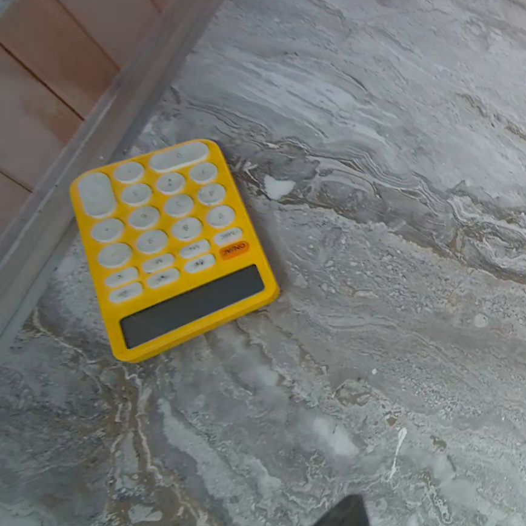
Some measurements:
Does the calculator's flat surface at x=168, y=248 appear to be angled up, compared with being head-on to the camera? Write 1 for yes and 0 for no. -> 1
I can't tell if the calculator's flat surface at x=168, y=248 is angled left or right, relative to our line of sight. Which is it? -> left
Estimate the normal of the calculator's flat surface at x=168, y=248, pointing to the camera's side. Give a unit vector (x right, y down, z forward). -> x=-0.39, y=-0.46, z=-0.80
